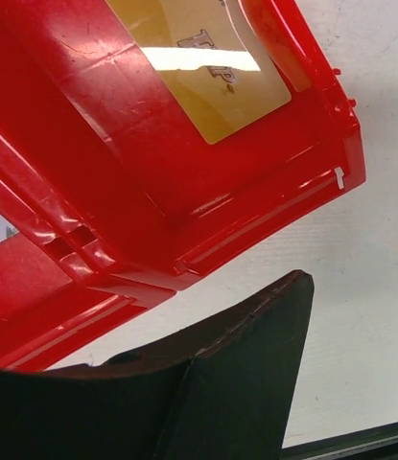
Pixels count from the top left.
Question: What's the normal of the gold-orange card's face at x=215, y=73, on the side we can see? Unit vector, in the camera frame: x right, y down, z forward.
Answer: (-0.09, 0.31, -0.95)

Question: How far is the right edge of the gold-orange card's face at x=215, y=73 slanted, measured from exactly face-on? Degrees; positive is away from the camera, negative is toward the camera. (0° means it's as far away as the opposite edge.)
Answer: -3

